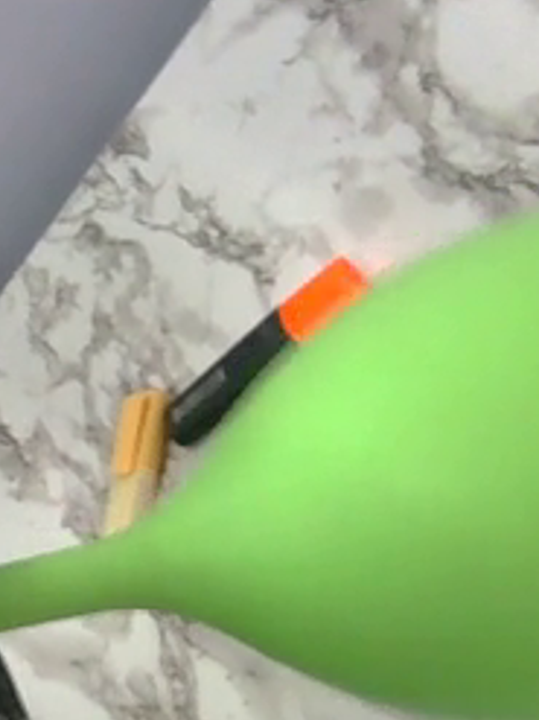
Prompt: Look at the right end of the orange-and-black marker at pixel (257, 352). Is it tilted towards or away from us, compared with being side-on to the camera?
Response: Towards.

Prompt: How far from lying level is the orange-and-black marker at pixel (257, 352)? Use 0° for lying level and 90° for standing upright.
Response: 2 deg.

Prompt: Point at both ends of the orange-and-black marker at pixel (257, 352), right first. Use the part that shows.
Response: (354, 266) and (167, 432)

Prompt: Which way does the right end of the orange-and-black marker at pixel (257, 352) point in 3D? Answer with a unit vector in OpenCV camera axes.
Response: [0.70, -0.63, -0.33]

